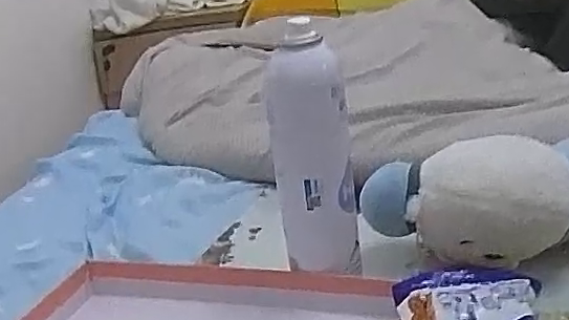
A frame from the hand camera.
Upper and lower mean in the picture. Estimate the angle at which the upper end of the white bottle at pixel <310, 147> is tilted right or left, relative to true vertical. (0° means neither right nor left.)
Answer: 3 deg left
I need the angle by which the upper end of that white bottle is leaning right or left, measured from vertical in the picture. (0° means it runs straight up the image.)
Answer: 7 deg left
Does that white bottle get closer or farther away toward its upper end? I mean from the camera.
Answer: closer
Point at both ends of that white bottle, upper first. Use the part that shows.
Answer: <296, 16> and <327, 278>
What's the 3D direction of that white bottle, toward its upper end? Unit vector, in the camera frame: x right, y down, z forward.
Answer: [-0.15, -0.95, -0.28]
